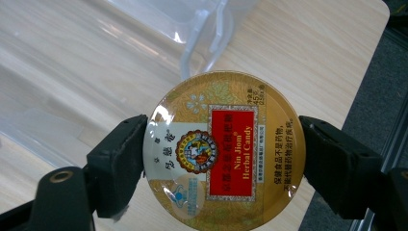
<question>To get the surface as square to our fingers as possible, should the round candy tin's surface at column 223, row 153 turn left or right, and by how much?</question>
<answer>Turn it left by 1 degree</answer>
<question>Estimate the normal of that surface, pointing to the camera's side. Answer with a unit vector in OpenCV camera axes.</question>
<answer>(0.02, -0.06, -1.00)</answer>
